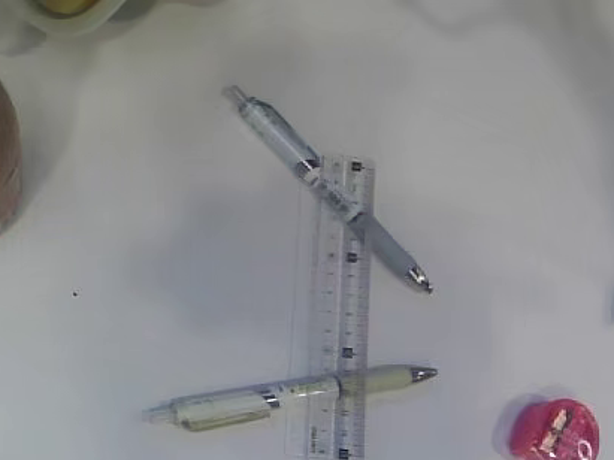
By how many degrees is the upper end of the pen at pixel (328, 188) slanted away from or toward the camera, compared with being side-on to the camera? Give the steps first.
Ends: upper (230, 84); lower (429, 293)
Axis, lower to upper (right, down, forward): x=-0.68, y=-0.73, z=0.02
Result: away from the camera by 2 degrees
